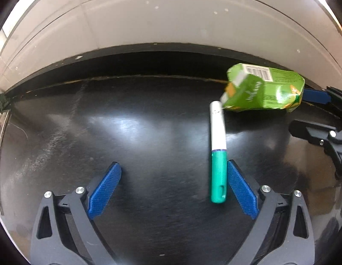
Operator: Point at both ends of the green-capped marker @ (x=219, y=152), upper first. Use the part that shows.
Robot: (x=214, y=101) and (x=218, y=203)
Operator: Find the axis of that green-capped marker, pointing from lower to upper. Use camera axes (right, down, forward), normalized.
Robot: [0.05, -0.94, 0.33]
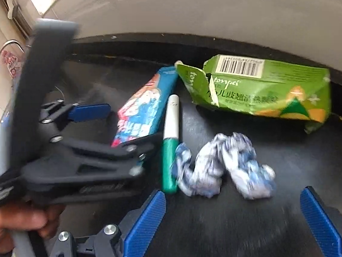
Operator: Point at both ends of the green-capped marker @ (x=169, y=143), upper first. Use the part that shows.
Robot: (x=175, y=94) and (x=167, y=193)
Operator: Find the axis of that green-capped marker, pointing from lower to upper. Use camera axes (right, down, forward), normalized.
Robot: [0.09, -0.88, 0.47]
